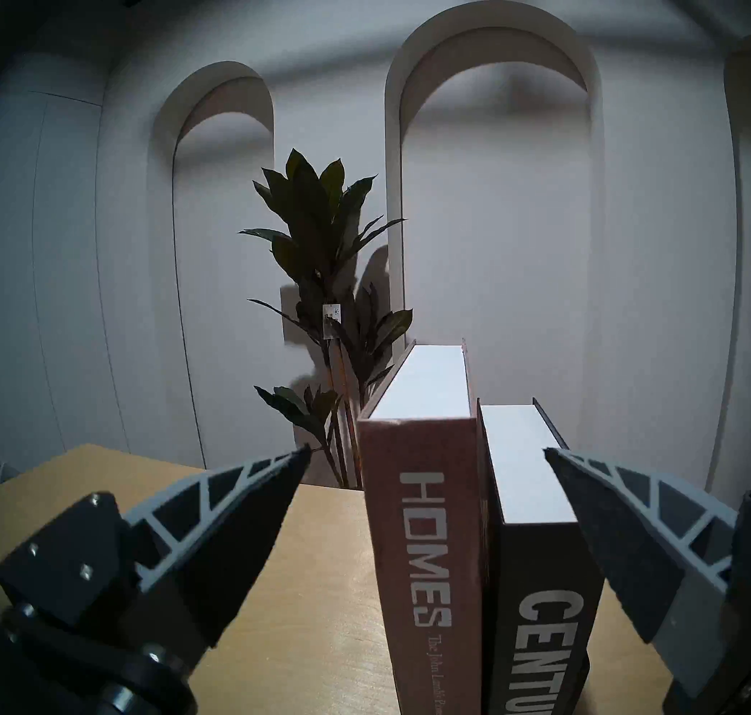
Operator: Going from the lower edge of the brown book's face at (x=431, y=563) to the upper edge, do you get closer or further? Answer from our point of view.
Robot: Closer
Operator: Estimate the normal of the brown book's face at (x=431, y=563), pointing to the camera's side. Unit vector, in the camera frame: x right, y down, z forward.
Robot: (-0.20, 0.21, -0.96)
